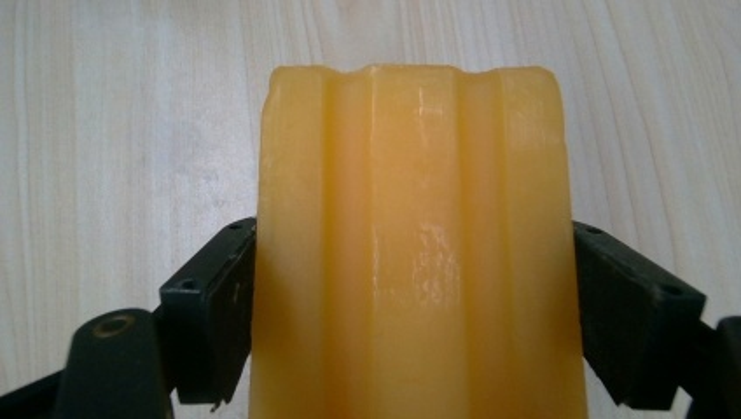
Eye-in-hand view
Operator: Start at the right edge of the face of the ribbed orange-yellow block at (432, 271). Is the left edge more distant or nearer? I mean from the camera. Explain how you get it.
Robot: Normal (right, down, forward): x=0.10, y=-0.05, z=-0.99
Result: Nearer
